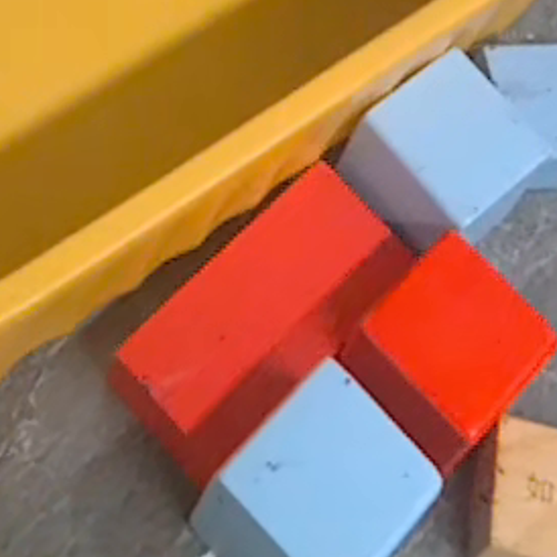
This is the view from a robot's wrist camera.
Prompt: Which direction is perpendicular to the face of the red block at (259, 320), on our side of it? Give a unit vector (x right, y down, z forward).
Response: (0.22, -0.36, -0.90)

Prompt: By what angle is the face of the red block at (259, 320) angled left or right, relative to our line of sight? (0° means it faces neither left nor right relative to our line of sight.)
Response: Right by 13°.

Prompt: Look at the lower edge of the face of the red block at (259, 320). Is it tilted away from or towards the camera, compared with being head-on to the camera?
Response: Towards the camera.

